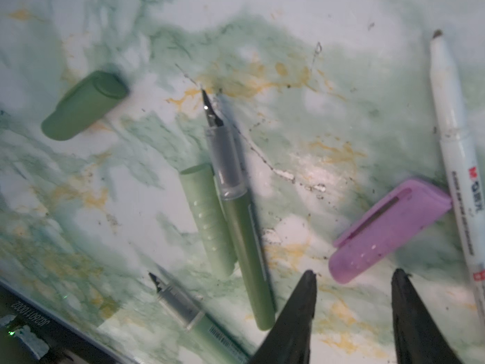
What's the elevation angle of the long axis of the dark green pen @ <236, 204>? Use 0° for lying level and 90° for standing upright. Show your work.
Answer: Ends: upper <207, 89>; lower <268, 329>
Axis, lower to upper (right, down, forward): [-0.24, -0.92, -0.33]
Up: [-0.61, 0.42, -0.67]
Result: 1 deg
